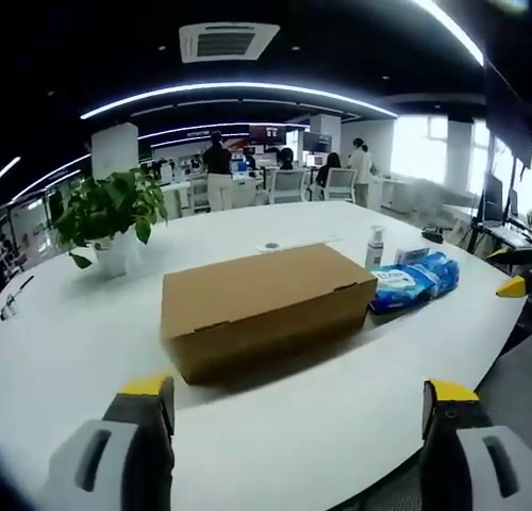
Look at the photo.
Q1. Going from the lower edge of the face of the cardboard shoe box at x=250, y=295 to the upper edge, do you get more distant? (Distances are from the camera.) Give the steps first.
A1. Normal (right, down, forward): (-0.05, -0.91, -0.42)
Result: yes

